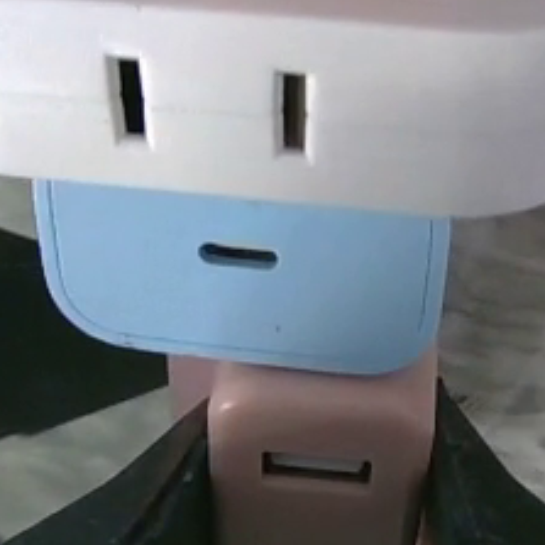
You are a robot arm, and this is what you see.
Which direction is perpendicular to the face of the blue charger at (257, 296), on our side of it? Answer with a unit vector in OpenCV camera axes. [-0.16, 0.58, -0.80]
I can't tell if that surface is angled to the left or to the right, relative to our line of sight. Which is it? Left
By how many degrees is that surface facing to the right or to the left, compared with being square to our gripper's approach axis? Left by 5°
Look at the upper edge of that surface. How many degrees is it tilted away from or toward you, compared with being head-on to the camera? Toward by 37°
